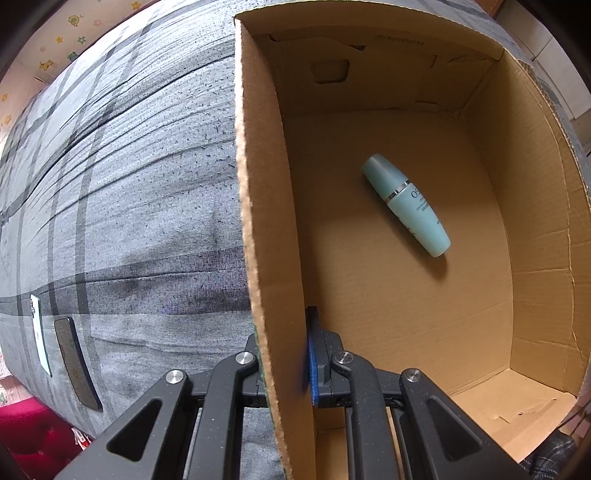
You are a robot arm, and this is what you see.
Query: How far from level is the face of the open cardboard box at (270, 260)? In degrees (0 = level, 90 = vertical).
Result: 79 degrees
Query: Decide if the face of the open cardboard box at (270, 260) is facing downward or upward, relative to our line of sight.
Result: Upward
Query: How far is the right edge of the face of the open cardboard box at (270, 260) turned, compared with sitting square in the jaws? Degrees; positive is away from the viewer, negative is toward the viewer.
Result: 69
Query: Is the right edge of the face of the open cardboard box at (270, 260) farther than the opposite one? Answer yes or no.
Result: Yes
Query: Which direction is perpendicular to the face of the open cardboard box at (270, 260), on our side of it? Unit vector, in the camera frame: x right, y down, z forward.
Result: (0.95, -0.17, -0.28)
